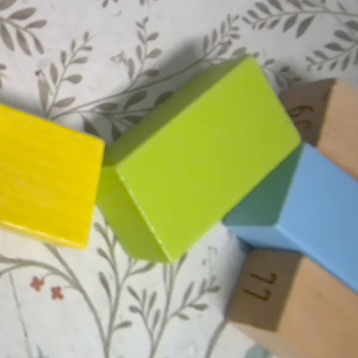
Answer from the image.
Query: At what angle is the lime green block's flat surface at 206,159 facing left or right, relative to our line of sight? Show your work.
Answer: Normal (right, down, forward): [0.75, -0.08, -0.66]
Result: 51° right.
